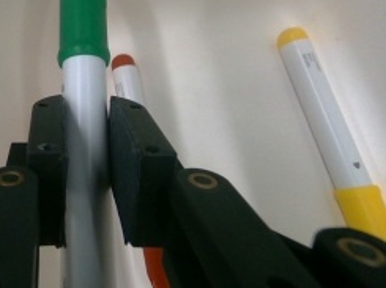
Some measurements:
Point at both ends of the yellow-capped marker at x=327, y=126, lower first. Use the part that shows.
x=374, y=240 and x=288, y=28

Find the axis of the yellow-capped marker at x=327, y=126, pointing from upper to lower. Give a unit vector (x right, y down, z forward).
[0.22, 0.97, -0.13]

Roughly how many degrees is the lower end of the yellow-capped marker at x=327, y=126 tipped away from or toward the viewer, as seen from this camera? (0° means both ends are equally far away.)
7 degrees toward the viewer

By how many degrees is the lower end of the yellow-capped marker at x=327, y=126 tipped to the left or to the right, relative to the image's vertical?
22 degrees to the right

